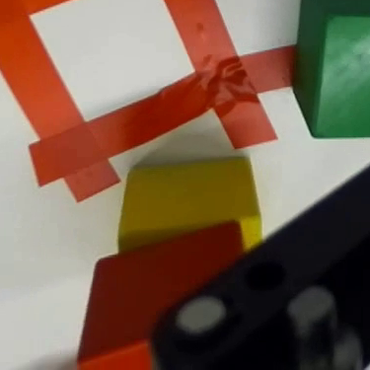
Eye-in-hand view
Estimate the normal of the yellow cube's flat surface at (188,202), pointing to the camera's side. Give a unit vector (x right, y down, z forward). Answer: [-0.08, -0.87, -0.49]
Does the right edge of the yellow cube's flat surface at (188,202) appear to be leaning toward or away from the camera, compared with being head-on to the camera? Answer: Toward
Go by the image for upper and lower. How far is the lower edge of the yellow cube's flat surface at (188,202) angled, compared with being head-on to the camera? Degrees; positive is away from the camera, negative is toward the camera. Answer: -59
